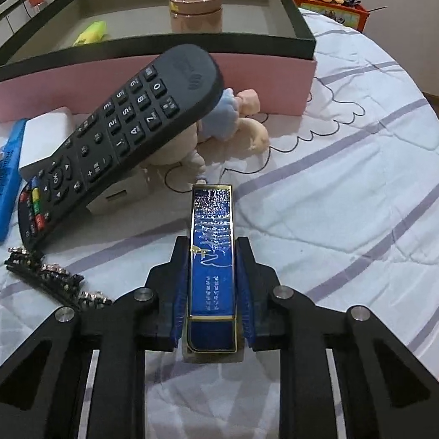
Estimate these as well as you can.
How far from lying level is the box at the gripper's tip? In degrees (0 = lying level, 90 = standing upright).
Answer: 6°
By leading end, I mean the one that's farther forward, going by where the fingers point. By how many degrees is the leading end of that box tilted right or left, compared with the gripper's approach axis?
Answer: right by 1°
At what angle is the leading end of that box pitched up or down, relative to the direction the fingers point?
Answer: up by 37°
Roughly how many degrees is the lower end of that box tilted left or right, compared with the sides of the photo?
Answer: left by 1°
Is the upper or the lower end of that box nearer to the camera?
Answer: the lower end
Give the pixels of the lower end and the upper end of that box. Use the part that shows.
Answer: [210, 352] and [212, 184]
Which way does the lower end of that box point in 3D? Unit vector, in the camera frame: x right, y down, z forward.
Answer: x=0.01, y=0.87, z=-0.50
